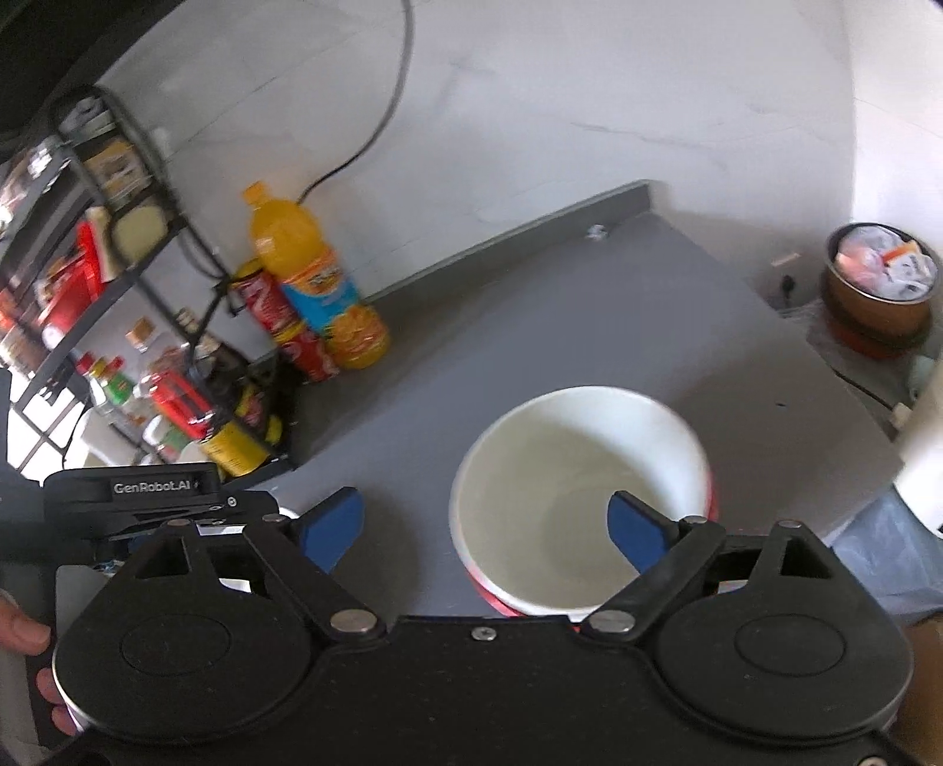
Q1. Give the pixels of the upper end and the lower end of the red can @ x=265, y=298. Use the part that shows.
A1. x=241, y=265 and x=289, y=330

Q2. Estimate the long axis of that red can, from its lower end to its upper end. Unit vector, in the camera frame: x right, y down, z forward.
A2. (-0.38, -0.68, -0.63)

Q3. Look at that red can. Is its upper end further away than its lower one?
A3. nope

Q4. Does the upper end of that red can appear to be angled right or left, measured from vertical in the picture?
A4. left

